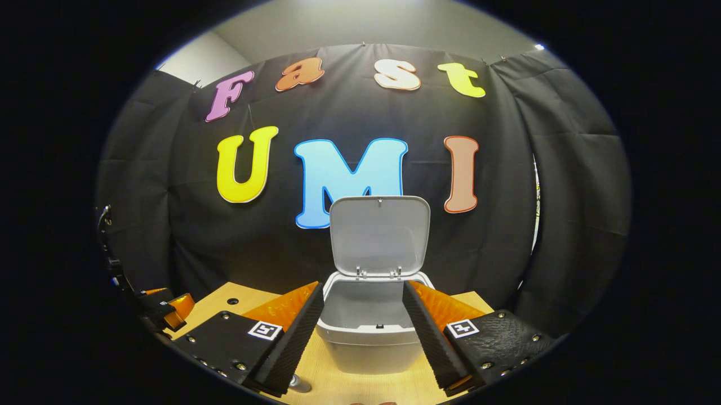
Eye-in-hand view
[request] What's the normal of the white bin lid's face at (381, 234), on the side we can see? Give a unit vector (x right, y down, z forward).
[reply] [-0.09, 0.22, -0.97]
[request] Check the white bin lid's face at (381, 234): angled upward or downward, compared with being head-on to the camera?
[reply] downward
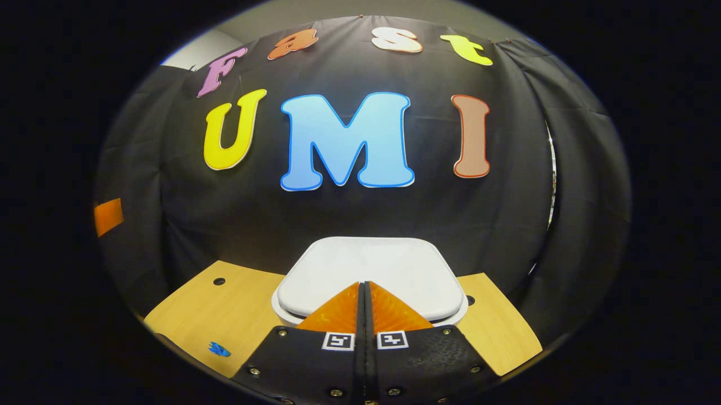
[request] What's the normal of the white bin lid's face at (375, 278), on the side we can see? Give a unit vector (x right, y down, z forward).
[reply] [0.00, -0.98, -0.21]
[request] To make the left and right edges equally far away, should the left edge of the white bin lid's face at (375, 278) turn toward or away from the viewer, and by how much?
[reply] turn it 3 deg away from the viewer
